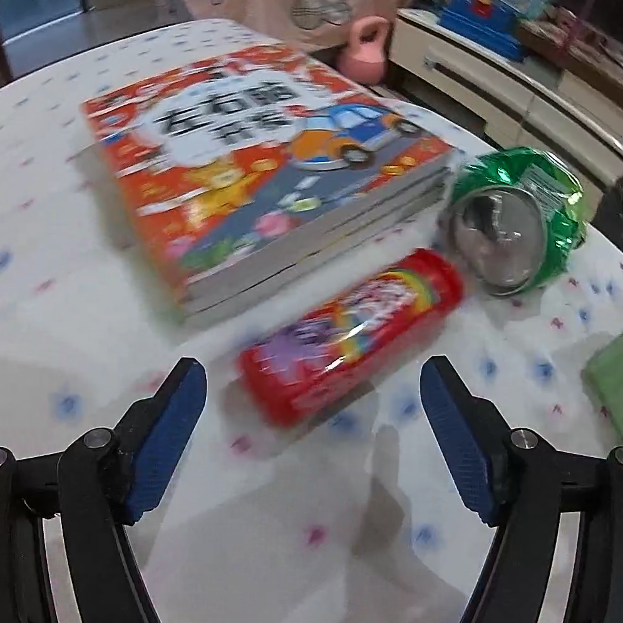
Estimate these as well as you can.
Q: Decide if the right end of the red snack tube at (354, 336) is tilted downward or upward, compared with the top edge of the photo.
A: Up.
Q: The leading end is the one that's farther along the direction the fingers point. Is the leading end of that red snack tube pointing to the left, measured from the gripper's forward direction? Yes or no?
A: No.
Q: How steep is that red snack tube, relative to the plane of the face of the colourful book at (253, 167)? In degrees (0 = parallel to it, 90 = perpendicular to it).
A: 3 degrees.
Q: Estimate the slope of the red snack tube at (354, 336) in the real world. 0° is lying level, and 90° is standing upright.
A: 1 degree.
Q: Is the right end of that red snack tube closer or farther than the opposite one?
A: Farther.
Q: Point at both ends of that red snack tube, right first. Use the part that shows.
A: (453, 266) and (252, 401)
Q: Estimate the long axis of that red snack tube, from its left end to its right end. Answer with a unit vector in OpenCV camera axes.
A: x=0.81, y=-0.49, z=0.32
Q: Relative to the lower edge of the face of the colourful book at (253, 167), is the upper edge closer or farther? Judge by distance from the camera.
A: Farther.
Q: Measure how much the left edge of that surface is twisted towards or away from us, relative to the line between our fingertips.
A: Towards by 4 degrees.
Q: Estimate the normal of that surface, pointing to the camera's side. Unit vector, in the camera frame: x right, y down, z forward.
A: x=0.10, y=-0.51, z=-0.86
